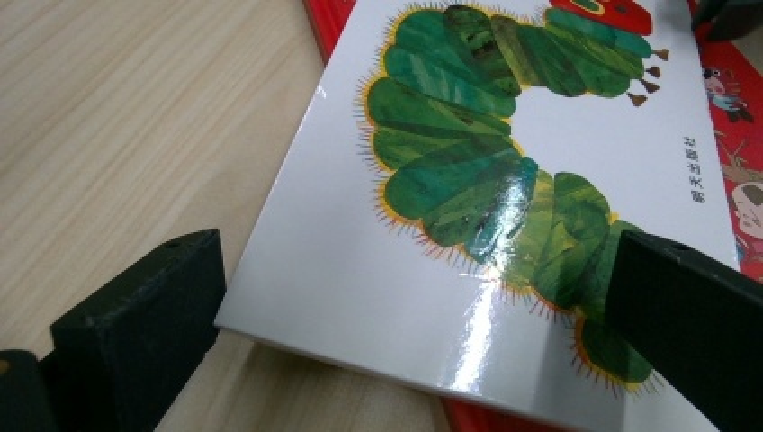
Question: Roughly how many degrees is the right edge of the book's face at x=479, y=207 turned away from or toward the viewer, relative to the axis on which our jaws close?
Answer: away by 8 deg

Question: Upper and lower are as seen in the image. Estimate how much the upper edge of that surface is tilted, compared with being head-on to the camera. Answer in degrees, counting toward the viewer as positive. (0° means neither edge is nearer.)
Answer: -28

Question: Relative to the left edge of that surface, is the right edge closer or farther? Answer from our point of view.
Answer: farther

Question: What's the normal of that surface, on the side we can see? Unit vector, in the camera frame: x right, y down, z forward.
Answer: [0.14, -0.43, -0.89]

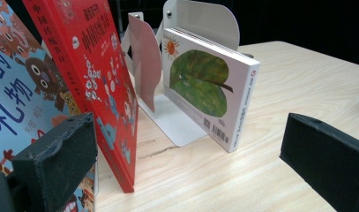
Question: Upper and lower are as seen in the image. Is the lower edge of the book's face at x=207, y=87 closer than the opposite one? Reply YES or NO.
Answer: NO

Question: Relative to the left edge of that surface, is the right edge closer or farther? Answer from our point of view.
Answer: closer

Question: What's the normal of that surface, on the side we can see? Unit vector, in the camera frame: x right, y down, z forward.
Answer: [-0.83, 0.31, -0.46]

